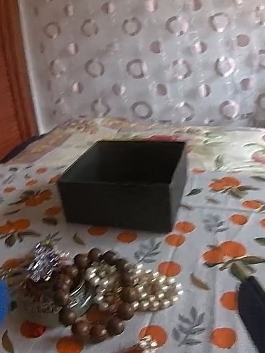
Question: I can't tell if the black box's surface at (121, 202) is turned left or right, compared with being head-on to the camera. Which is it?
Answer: left

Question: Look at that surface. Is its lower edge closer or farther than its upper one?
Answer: farther

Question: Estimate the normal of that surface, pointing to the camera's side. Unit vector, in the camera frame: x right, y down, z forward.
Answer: [-0.28, 0.47, -0.84]

